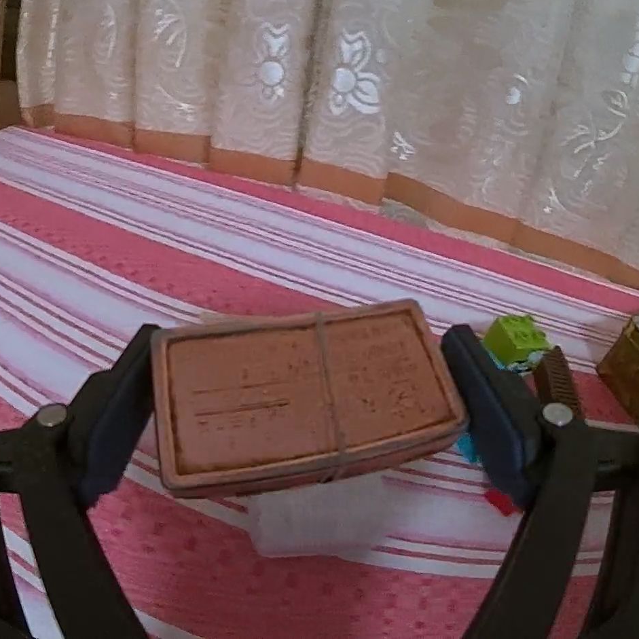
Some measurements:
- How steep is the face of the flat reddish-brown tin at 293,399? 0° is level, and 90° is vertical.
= 19 deg
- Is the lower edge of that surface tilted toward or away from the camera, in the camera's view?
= toward
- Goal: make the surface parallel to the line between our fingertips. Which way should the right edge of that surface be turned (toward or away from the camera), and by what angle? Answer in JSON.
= {"turn": "toward", "degrees": 6}
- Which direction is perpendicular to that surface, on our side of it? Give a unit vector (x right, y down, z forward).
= (0.14, -0.49, -0.86)
